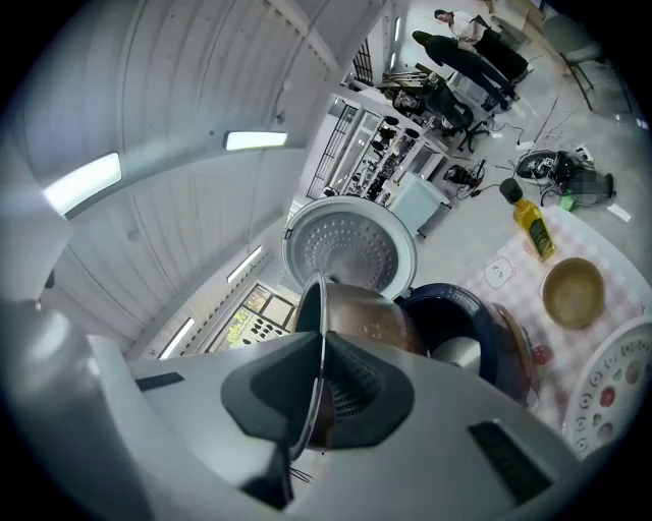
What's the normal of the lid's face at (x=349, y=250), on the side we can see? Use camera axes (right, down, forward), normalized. x=-0.29, y=0.52, z=-0.80
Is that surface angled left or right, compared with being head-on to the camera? Left.
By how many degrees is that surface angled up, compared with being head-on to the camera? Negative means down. -28
